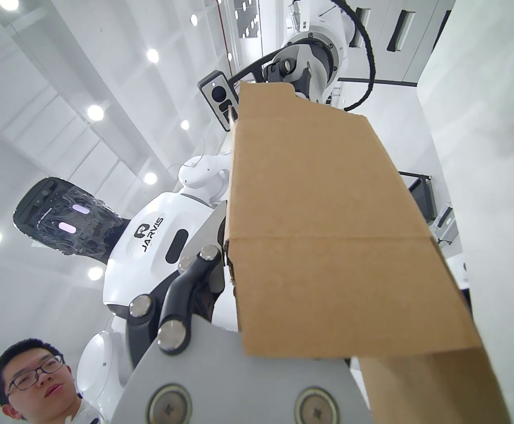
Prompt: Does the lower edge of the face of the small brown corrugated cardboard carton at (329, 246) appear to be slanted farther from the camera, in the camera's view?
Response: nope

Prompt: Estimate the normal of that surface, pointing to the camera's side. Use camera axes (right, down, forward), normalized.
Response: x=-0.06, y=-0.46, z=-0.88

